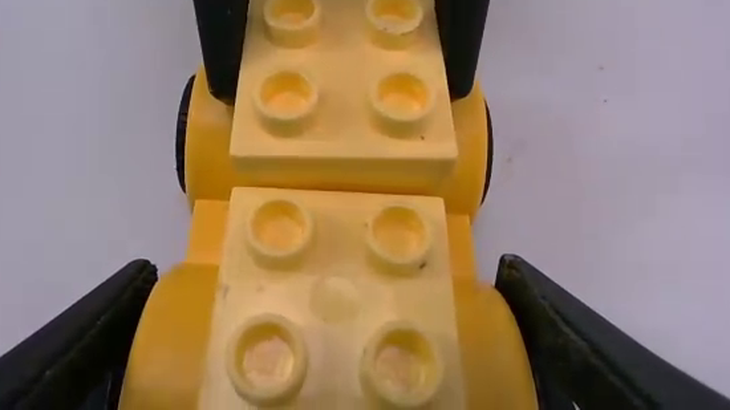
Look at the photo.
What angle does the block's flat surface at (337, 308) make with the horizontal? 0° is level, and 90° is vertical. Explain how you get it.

Normal (right, down, forward): (0.09, -0.37, -0.92)
Up: (0.11, -0.42, -0.90)
Result: 3 degrees

